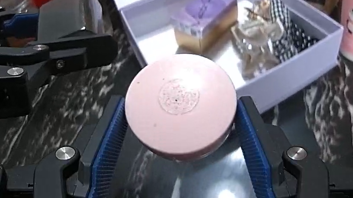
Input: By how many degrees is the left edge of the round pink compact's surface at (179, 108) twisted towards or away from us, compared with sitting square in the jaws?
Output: 7° away from us
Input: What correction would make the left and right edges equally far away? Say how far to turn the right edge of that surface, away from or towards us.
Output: turn it 8° away from us
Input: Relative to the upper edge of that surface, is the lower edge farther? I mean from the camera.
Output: no
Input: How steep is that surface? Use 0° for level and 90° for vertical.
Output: 15°
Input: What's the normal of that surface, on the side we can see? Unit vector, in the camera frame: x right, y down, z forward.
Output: [-0.14, -0.40, -0.90]
